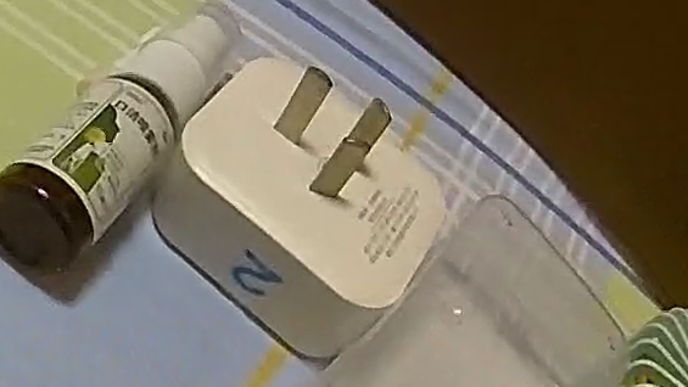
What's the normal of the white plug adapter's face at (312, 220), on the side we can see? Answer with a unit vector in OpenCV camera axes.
x=0.40, y=-0.54, z=-0.74
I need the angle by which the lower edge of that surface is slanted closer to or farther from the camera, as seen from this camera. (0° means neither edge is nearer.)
34 degrees closer
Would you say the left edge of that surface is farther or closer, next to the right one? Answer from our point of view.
closer
